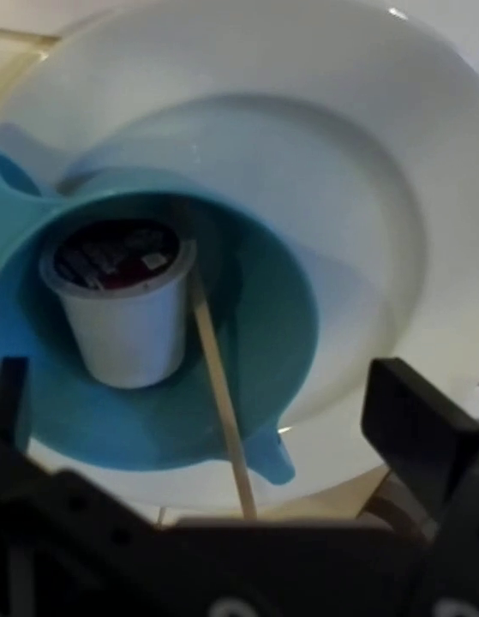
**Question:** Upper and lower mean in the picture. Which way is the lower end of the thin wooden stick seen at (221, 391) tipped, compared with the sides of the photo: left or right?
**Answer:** Right

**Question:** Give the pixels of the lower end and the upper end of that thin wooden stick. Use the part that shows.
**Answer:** (252, 520) and (192, 271)

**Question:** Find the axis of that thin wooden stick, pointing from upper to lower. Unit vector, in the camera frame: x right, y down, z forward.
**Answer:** x=0.23, y=0.96, z=-0.14

